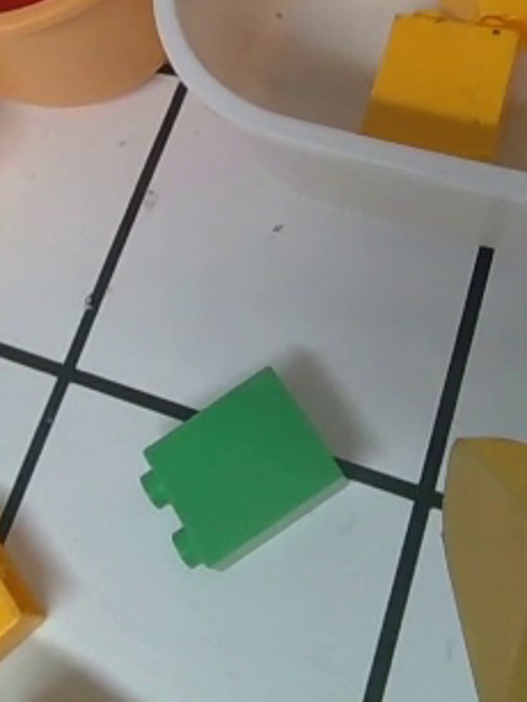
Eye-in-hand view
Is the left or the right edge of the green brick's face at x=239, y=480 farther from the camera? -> Left
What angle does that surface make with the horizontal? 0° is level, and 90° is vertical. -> 0°
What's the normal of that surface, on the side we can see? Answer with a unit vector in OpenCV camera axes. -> x=-0.17, y=-0.25, z=-0.95
